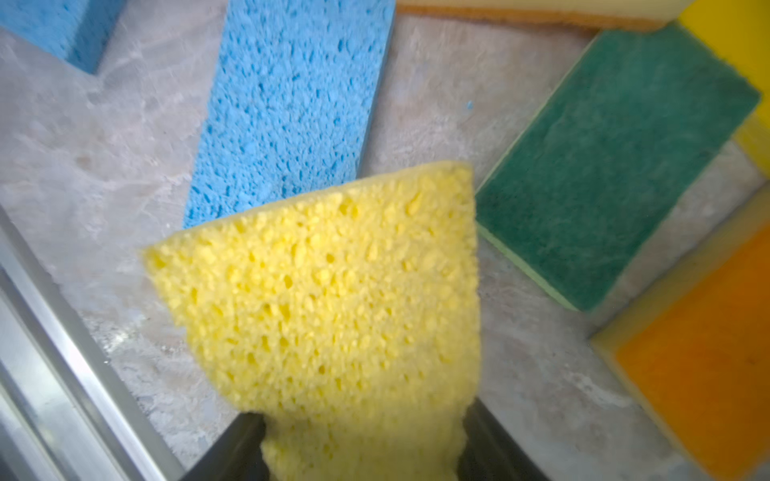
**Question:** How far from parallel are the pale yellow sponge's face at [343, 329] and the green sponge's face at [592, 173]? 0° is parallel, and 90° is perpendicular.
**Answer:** 16 degrees

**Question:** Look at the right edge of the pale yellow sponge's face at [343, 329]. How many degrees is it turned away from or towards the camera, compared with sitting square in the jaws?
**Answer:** away by 1 degree

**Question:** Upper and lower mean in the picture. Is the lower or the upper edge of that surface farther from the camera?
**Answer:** lower

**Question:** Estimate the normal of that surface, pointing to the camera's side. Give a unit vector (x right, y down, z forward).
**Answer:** [0.10, 0.26, -0.96]

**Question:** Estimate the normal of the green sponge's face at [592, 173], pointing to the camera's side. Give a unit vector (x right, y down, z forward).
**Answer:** [0.03, 0.00, -1.00]

